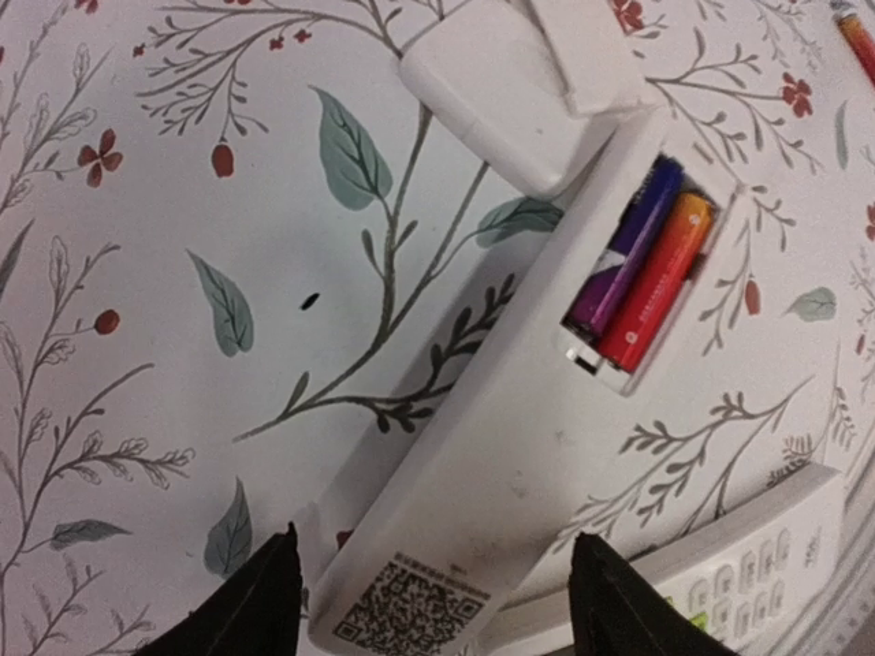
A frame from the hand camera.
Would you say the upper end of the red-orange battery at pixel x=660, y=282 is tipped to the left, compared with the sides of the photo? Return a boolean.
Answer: false
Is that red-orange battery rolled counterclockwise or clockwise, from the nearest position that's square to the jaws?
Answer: CW
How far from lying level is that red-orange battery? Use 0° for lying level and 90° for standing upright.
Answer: 0 degrees
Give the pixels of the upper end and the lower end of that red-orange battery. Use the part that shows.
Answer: x=700, y=196 and x=616, y=365
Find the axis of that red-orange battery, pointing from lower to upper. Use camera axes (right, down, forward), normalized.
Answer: [0.52, -0.86, -0.01]
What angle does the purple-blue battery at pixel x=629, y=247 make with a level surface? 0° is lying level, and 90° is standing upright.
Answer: 0 degrees
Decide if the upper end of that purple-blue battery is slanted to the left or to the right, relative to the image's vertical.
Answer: right
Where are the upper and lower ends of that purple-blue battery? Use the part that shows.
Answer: x=674, y=161 and x=581, y=330
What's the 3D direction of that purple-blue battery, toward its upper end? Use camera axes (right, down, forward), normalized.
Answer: [0.54, -0.84, -0.01]
